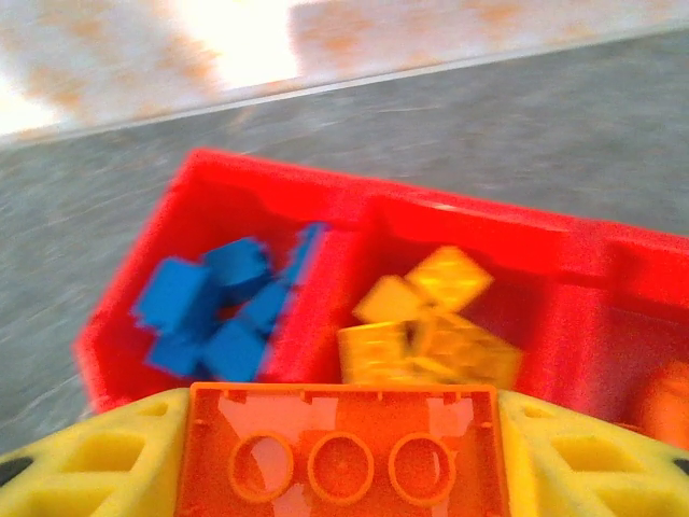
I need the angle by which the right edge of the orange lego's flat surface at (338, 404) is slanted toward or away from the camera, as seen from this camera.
2° toward.
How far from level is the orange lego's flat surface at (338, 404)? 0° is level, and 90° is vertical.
10°.
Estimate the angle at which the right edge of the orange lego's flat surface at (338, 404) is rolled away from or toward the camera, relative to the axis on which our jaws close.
0°.
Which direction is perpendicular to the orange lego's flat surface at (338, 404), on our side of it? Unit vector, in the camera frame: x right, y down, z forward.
[-0.01, -0.43, -0.90]
